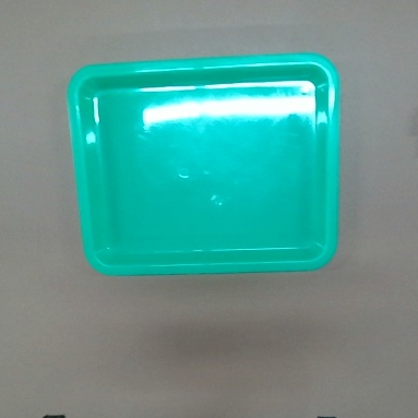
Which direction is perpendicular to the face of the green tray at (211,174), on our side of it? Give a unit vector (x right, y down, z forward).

[-0.08, 0.08, -0.99]

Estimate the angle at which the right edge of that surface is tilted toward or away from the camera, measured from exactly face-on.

4° toward the camera.

